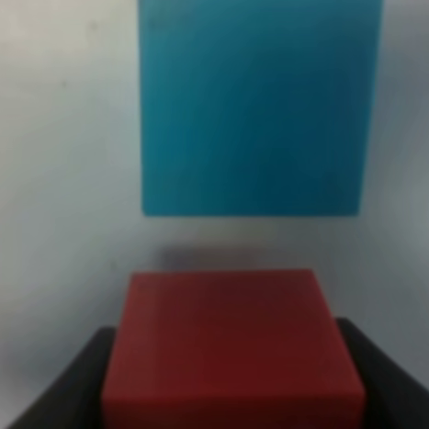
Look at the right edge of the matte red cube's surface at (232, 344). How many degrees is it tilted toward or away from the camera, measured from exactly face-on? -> Away by 4°
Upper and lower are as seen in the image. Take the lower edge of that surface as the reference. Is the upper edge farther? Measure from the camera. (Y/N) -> Y
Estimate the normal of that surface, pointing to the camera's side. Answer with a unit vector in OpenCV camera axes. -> [0.02, -0.89, -0.46]
